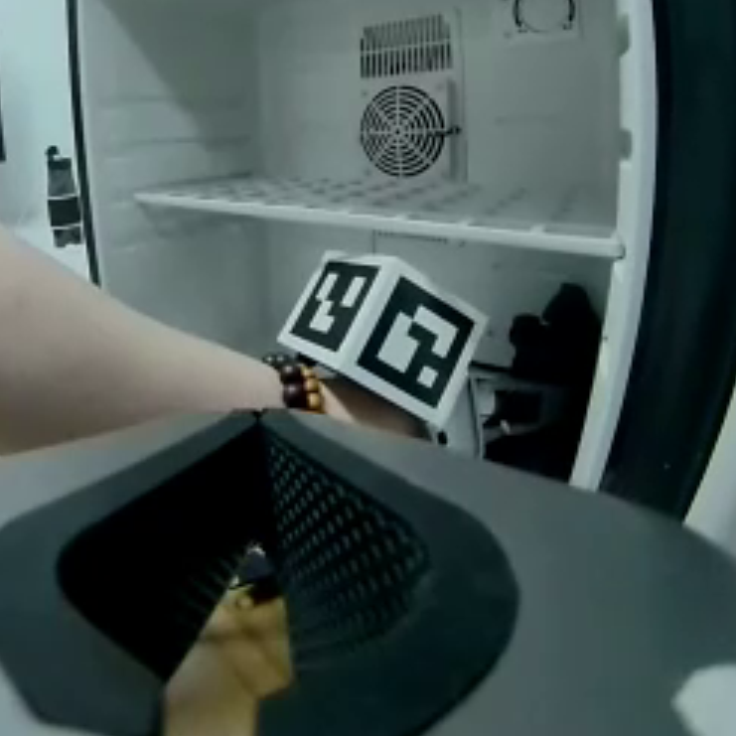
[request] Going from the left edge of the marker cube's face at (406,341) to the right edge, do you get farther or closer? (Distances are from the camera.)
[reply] Farther
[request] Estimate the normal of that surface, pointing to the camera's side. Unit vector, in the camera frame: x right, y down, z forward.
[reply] (0.38, 0.11, -0.92)
